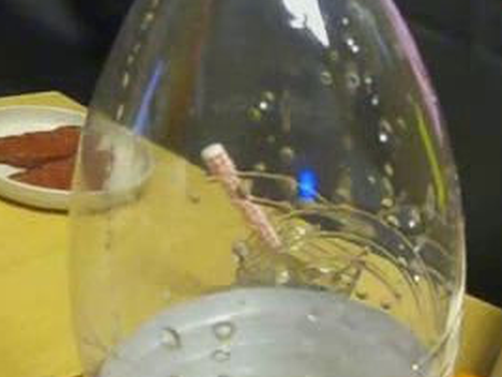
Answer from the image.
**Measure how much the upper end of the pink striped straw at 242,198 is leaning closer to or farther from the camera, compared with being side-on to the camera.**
closer by 7 degrees

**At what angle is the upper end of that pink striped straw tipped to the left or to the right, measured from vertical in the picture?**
left by 35 degrees

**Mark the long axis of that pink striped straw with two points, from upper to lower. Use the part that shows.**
205,146 and 279,250

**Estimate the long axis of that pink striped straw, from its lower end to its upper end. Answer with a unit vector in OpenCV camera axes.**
[-0.52, -0.85, -0.11]

